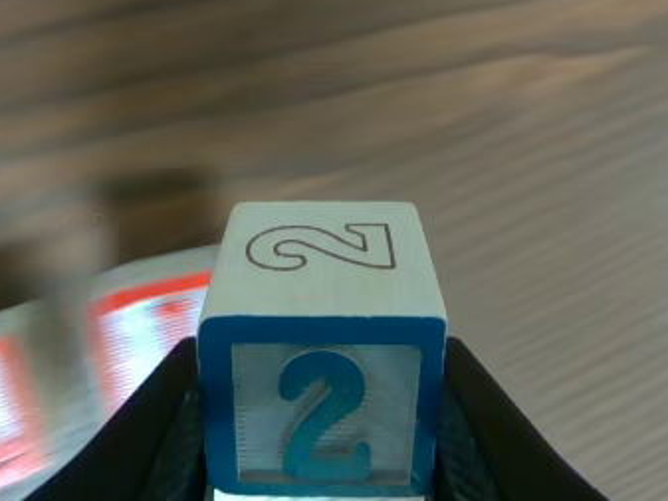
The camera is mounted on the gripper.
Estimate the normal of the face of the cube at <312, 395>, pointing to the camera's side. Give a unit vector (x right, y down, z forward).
x=0.02, y=0.42, z=-0.91
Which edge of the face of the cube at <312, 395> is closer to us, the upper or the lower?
Upper
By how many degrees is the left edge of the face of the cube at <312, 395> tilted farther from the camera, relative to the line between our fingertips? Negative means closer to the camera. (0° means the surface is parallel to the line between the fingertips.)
1
